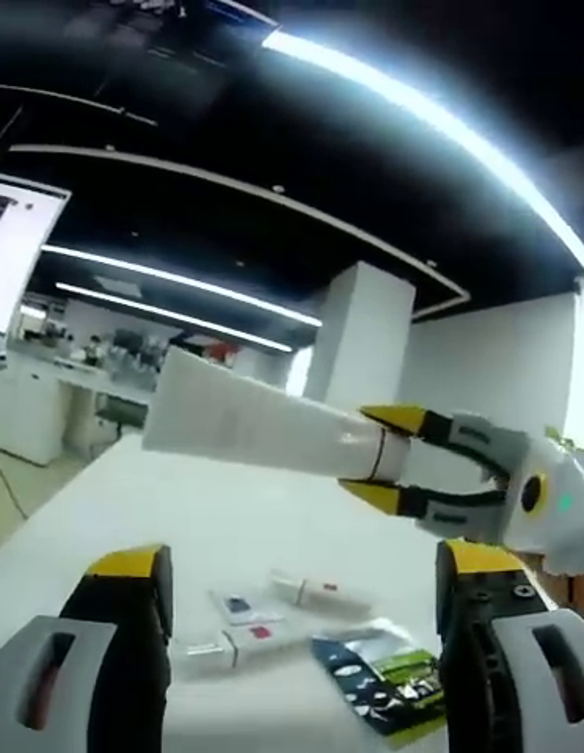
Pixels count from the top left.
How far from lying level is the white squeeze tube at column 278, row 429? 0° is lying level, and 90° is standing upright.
2°
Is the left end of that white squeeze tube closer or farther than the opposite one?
Closer
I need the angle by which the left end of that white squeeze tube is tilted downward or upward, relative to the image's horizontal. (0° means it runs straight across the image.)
14° upward
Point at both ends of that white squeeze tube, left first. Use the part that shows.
column 152, row 395 and column 405, row 460
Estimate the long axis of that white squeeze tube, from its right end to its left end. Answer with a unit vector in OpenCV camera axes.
(-0.87, -0.29, -0.40)
